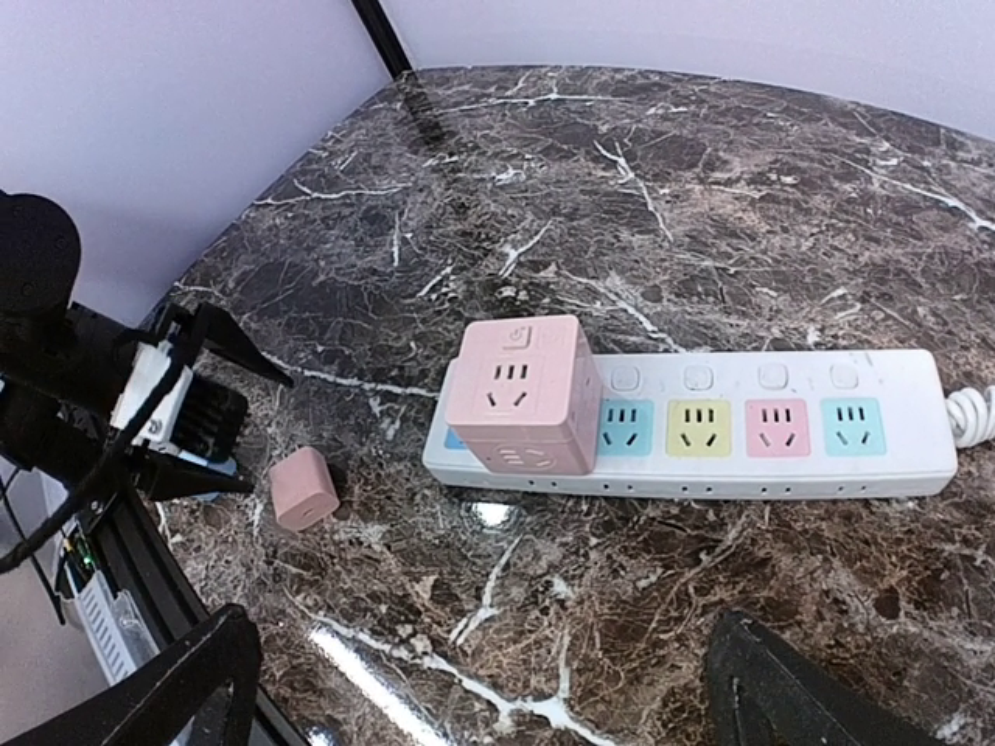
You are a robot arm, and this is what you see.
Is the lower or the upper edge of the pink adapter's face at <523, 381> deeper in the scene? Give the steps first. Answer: Normal (right, down, forward): x=-0.33, y=-0.52, z=-0.79
Result: The upper edge.
